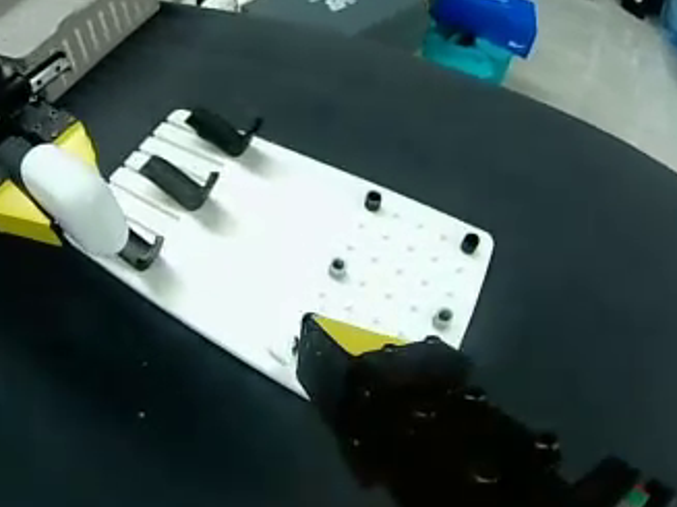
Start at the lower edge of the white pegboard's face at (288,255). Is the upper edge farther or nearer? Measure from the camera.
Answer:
Farther.
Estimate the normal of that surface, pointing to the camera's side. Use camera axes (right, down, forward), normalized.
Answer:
(0.09, -0.48, -0.88)
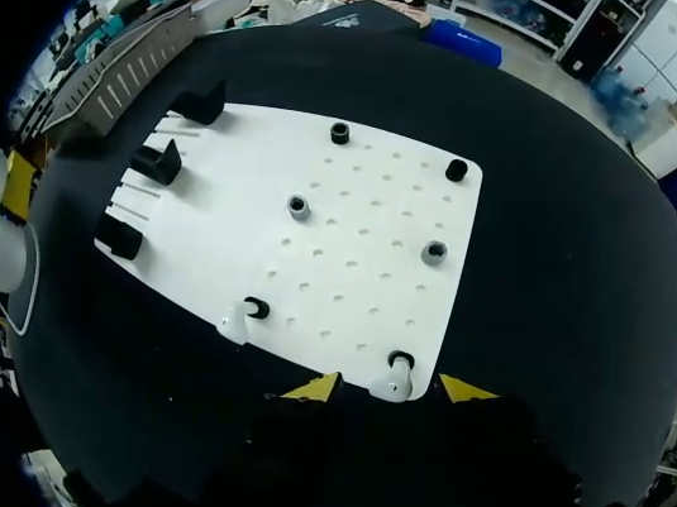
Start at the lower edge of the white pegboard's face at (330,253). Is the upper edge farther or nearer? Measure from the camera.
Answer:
Farther.
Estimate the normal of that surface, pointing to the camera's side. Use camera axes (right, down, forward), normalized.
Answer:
(-0.08, -0.30, -0.95)
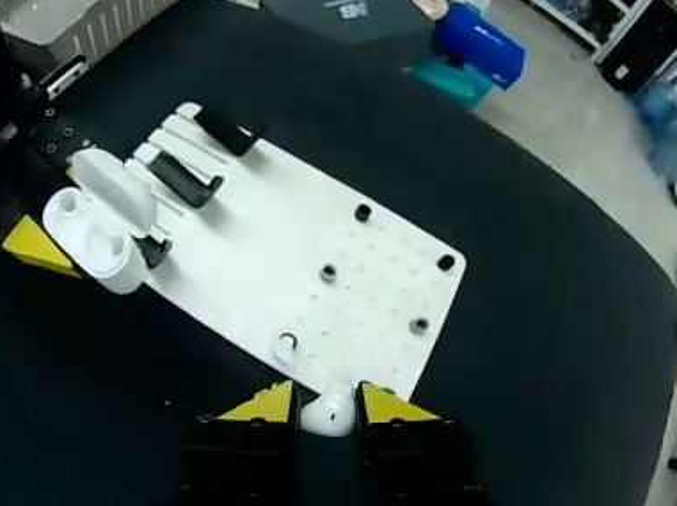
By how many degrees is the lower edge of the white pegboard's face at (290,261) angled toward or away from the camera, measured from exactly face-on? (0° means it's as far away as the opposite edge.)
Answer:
Toward the camera by 19 deg.
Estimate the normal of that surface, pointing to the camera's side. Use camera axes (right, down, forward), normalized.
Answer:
(0.19, -0.35, -0.92)
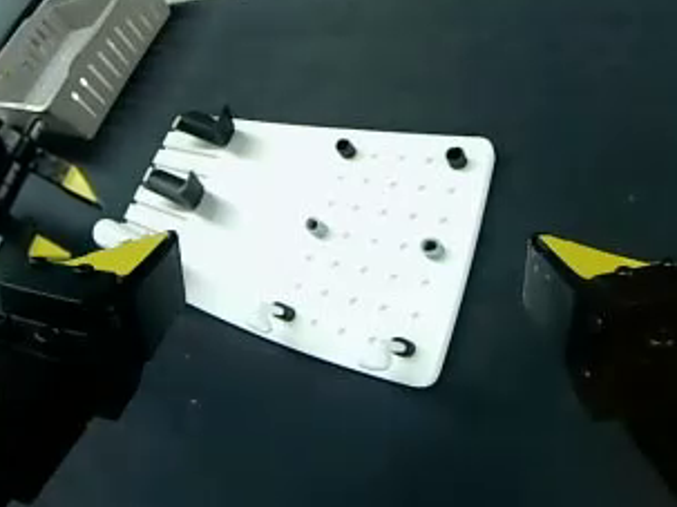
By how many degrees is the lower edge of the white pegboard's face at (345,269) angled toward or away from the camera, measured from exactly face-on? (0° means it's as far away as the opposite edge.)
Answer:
Toward the camera by 19 deg.
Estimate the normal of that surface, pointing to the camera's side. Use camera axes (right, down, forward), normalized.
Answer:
(-0.42, -0.32, -0.85)
